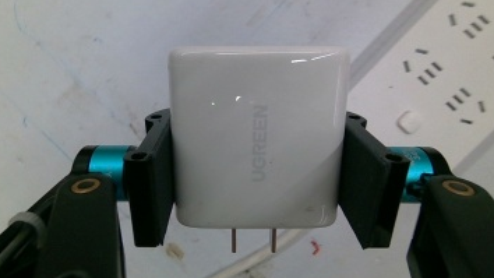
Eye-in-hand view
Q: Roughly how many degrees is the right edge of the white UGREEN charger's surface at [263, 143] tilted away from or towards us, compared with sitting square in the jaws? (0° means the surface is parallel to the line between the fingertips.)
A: 1° towards us
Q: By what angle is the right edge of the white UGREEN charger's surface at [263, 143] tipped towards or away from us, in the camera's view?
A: 6° away from us
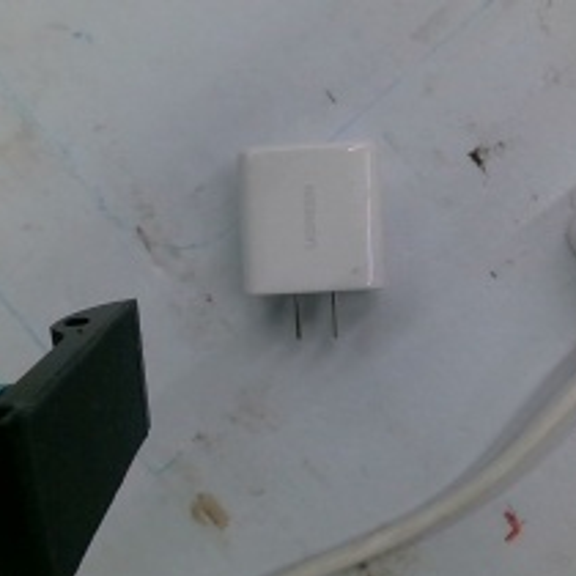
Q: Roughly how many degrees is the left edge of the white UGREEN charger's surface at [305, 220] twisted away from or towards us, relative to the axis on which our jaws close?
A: 3° away from us
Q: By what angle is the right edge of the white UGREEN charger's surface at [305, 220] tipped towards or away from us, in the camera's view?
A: 4° towards us
